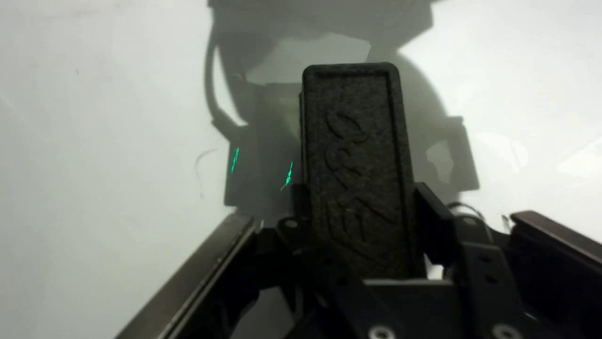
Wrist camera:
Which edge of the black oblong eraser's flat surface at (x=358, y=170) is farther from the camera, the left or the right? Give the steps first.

Normal (right, down, forward): x=0.07, y=-0.33, z=-0.94
Result: right

